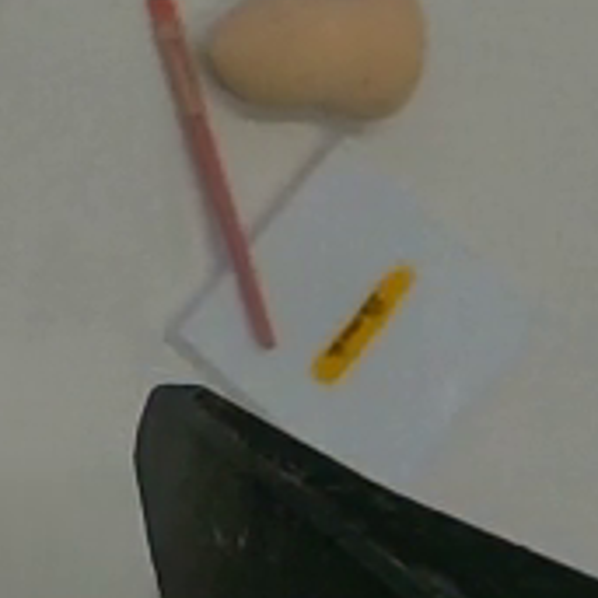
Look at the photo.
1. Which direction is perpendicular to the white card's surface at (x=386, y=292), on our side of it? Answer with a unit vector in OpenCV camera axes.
x=0.46, y=-0.10, z=-0.88
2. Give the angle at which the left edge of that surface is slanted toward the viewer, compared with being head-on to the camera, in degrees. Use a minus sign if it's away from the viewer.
31
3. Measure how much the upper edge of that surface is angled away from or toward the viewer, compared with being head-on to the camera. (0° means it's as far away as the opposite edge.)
away from the viewer by 7 degrees
